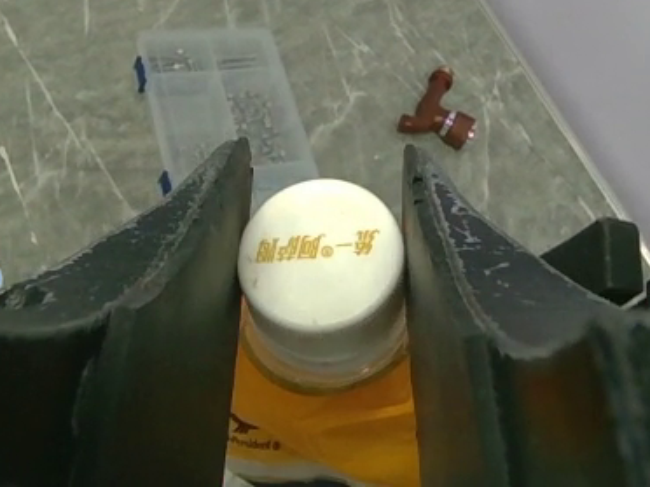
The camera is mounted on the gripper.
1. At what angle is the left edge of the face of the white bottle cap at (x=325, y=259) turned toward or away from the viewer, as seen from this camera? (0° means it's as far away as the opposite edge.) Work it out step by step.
Normal (right, down, forward): x=-0.04, y=-0.41, z=-0.91
Result: Away from the viewer by 2°.
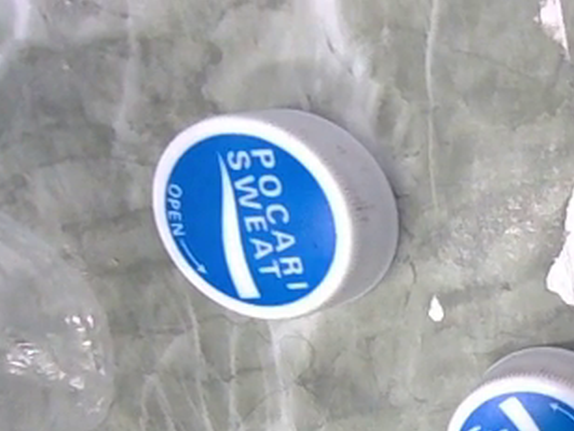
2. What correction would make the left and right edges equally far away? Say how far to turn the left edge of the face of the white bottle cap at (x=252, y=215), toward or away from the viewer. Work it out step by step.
Normal (right, down, forward): x=-0.47, y=0.12, z=-0.87
Result: Turn it toward the viewer by 30°.
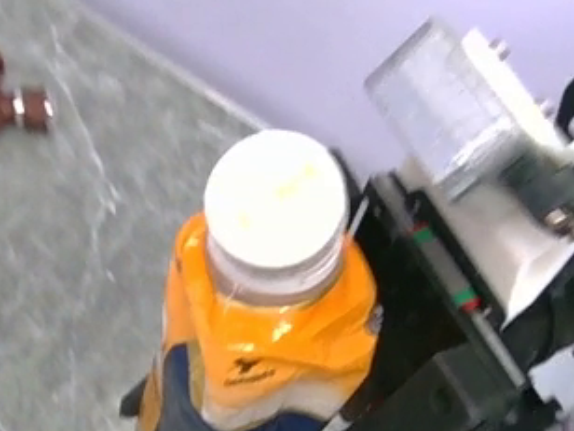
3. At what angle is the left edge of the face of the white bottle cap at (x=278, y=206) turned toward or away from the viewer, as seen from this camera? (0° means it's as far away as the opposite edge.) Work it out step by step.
Normal (right, down, forward): x=0.00, y=-0.25, z=-0.97
Result: 0°.
